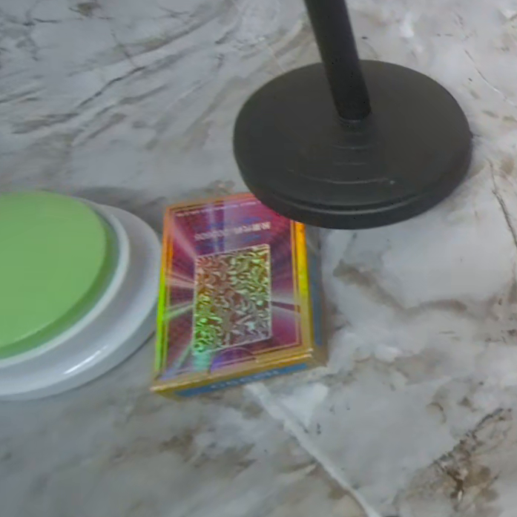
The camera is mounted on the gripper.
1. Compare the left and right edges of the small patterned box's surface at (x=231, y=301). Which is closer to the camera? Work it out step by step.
Normal (right, down, forward): [-0.40, -0.47, -0.79]
Result: the right edge
